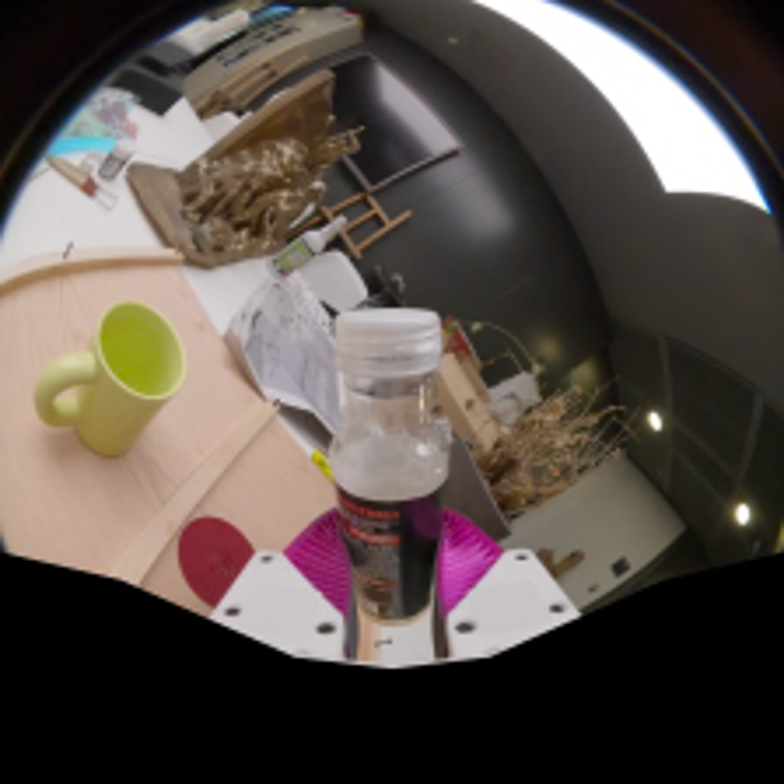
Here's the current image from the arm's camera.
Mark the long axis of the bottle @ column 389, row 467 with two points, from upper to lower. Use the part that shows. column 385, row 310 and column 394, row 622
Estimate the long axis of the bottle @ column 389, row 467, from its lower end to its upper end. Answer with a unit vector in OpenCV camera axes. x=-0.02, y=-0.97, z=-0.22
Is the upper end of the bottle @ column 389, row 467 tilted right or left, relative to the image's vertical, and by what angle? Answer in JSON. {"direction": "left", "degrees": 2}
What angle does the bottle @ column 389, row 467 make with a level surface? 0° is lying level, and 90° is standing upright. 32°
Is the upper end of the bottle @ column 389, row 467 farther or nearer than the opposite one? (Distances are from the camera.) Nearer
